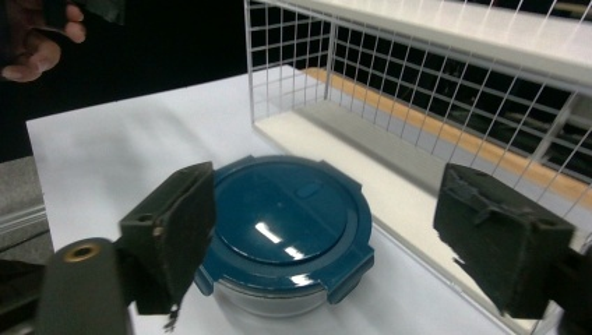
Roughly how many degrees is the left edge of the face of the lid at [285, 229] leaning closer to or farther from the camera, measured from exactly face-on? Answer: 2° closer.
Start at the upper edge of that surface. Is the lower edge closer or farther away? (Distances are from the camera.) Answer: Closer.
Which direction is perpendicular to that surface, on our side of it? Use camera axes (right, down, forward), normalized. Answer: x=0.05, y=-0.78, z=-0.62
